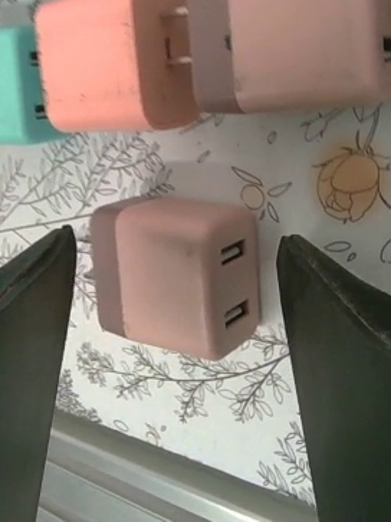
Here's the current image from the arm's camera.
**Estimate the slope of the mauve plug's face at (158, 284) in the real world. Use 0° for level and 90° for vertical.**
4°

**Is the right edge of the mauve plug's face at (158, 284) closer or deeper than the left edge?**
Closer

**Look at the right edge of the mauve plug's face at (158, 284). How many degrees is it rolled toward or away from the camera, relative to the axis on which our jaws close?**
36° toward the camera

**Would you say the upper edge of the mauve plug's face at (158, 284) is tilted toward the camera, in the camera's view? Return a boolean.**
True

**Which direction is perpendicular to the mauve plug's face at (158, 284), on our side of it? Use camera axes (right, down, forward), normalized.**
x=-0.58, y=0.27, z=-0.77

